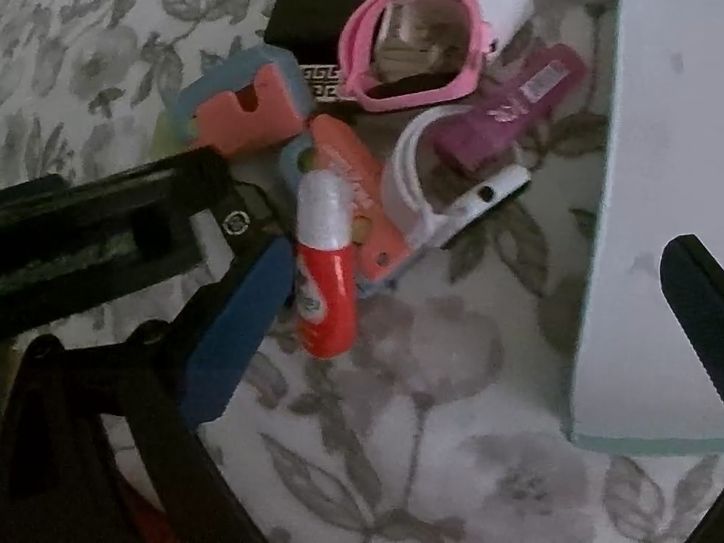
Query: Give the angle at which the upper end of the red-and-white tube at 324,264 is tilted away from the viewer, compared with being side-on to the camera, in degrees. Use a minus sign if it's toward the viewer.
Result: -29
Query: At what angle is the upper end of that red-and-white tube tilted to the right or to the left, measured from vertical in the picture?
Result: 0 deg
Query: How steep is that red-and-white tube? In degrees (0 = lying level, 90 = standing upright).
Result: 29 deg
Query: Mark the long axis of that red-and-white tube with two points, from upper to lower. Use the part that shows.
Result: 327,169 and 326,358
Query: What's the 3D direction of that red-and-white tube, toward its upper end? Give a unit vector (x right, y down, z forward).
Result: x=0.05, y=-0.88, z=-0.47
